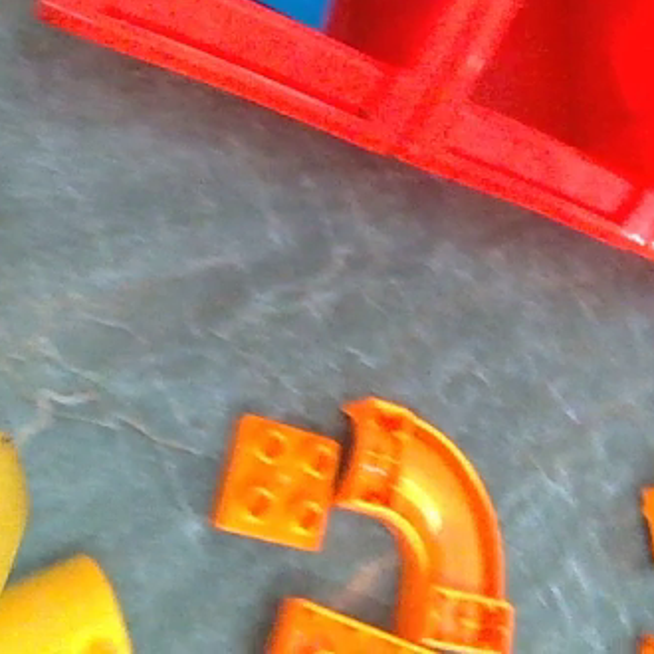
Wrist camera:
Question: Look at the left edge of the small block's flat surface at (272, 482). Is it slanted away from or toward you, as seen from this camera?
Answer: Toward me.

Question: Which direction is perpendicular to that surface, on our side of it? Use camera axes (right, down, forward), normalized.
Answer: [0.39, -0.24, -0.89]

